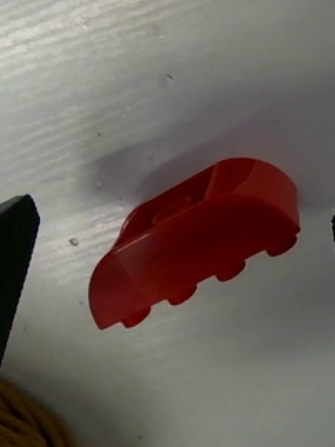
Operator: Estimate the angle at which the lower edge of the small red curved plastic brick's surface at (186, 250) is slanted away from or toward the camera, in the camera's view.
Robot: 26 deg away.
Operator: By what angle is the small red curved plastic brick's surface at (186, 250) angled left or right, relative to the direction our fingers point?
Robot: 8 deg left.
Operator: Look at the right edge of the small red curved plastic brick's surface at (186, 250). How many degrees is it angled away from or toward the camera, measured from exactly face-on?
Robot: 10 deg toward.
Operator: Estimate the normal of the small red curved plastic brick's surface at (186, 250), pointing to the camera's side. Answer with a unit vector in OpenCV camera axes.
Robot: [-0.18, 0.39, -0.90]
